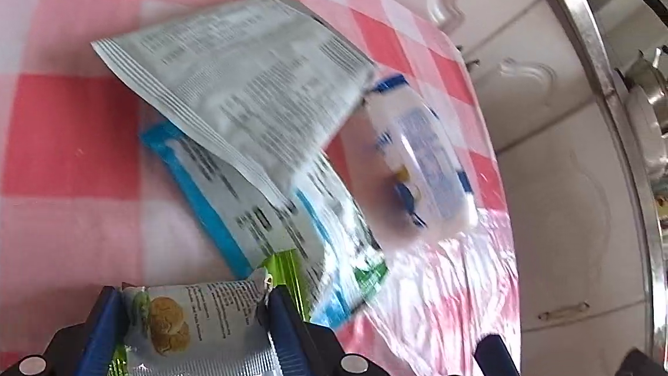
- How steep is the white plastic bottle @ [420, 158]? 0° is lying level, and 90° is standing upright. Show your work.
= Ends: upper [380, 82]; lower [453, 236]
Axis, lower to upper (right, down, forward): x=-0.42, y=-0.90, z=0.09
Up: x=0.63, y=-0.33, z=-0.70
Result: 2°
